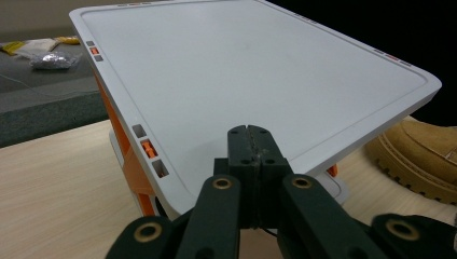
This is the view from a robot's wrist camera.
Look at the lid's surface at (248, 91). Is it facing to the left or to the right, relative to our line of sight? right
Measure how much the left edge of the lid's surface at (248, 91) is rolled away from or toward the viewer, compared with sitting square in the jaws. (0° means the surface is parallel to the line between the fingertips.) toward by 6 deg
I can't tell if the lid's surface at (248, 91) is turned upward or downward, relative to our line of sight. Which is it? up
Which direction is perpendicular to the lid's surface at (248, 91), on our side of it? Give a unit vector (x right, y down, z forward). x=0.10, y=-0.72, z=-0.68
